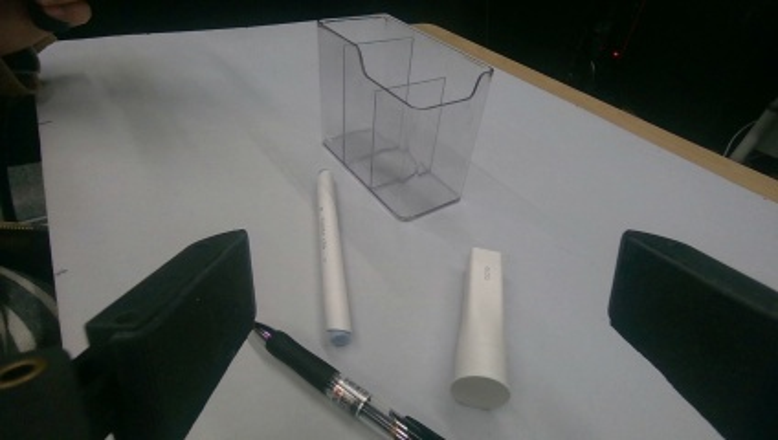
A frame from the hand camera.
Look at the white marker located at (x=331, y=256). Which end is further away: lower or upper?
upper
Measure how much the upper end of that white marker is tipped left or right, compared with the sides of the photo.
left by 5 degrees
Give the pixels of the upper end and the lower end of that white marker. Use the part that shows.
(x=324, y=169) and (x=339, y=345)
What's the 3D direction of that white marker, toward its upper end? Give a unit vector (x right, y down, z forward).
x=-0.17, y=-0.65, z=0.74
